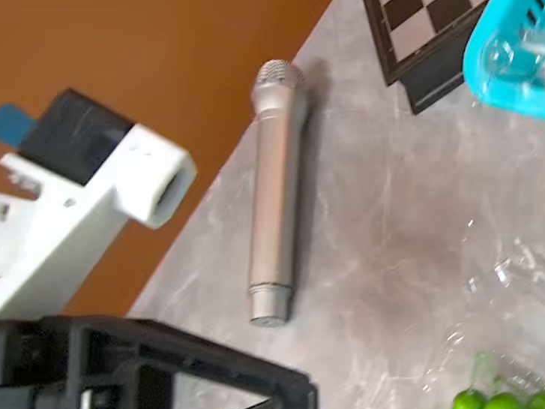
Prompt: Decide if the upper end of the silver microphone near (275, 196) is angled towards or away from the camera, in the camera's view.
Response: away from the camera

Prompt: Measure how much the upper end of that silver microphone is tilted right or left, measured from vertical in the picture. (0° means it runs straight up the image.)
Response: right by 3 degrees

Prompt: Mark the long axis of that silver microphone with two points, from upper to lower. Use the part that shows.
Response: (282, 60) and (269, 326)

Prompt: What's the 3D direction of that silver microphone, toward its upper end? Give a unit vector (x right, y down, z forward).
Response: [0.07, -0.88, 0.46]

